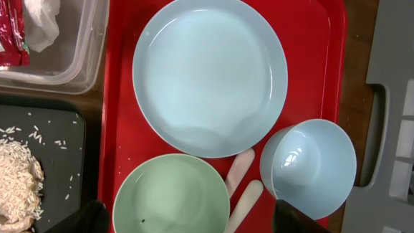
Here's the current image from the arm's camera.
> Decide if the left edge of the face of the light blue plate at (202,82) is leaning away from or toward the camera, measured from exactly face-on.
Toward.
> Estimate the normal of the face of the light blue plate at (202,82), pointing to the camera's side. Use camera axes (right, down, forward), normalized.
(0.29, 0.02, -0.96)
